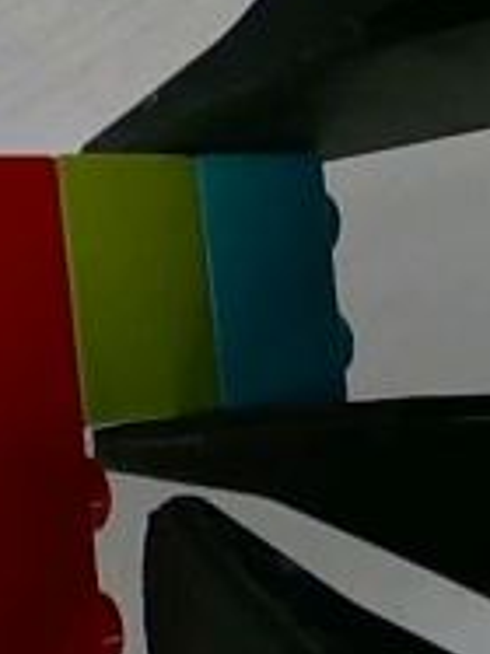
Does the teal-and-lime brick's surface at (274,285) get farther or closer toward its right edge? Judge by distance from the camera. farther
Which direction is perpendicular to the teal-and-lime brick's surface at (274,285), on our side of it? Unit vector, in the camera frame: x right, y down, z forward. (0.59, -0.10, -0.80)
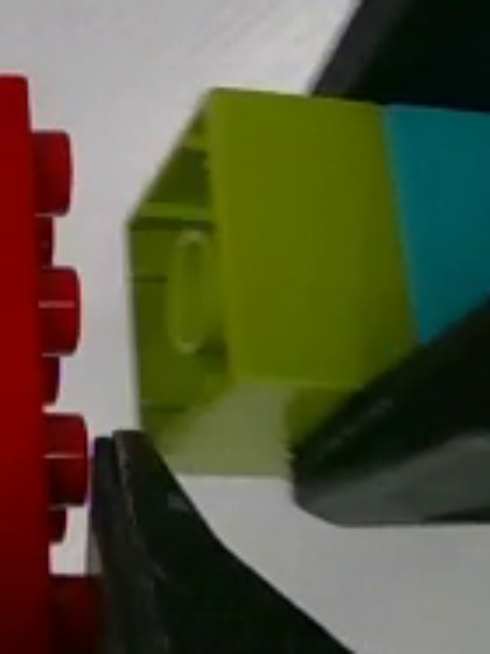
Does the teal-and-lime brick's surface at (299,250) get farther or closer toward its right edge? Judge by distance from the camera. farther
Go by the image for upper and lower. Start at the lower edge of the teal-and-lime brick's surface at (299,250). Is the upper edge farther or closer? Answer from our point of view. farther
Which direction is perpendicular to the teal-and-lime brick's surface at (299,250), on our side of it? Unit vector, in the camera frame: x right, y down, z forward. (0.34, -0.34, -0.88)
